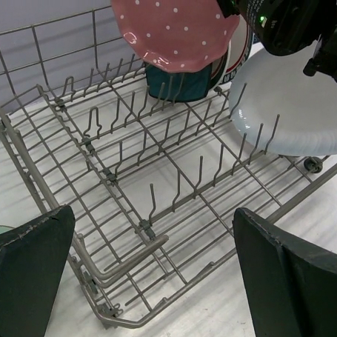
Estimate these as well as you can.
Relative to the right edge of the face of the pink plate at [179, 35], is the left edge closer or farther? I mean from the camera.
farther
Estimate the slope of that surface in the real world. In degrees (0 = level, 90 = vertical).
82°
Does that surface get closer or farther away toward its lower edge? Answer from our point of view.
farther away
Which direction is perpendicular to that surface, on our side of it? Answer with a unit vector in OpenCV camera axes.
[-0.36, 0.68, -0.64]
